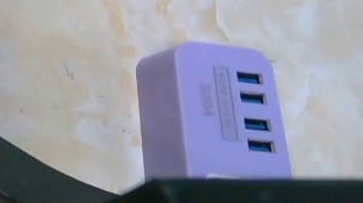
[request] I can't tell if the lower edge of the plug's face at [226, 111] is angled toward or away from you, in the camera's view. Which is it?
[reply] Toward me
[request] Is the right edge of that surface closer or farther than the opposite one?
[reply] Farther
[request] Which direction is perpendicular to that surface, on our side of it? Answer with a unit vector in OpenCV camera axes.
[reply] (0.58, -0.21, -0.79)
